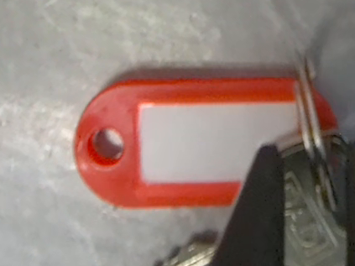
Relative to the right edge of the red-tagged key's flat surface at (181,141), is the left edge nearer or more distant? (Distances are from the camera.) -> More distant.
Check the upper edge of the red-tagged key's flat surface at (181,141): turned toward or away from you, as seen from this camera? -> Toward.
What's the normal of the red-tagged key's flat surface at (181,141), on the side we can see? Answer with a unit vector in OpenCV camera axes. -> (-0.23, 0.34, -0.91)
